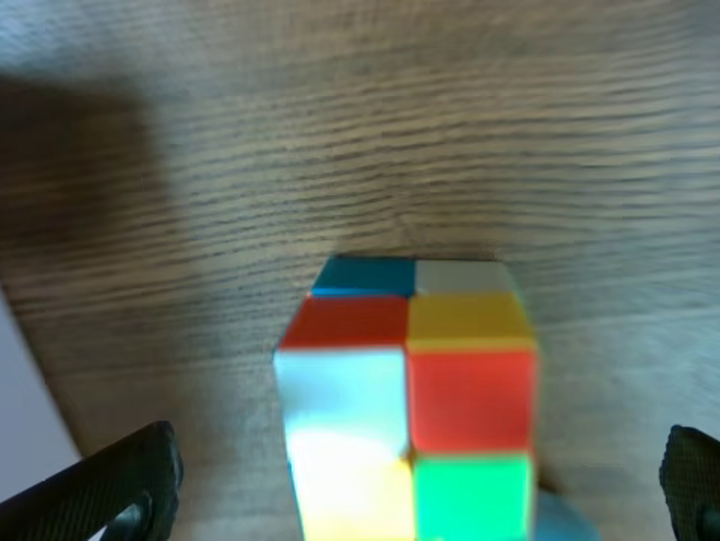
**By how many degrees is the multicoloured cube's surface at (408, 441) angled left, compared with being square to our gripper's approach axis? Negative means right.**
-1

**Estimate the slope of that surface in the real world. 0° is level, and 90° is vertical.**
1°

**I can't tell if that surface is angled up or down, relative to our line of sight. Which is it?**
down

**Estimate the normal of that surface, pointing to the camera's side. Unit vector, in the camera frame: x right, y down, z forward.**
(-0.11, 0.32, -0.94)

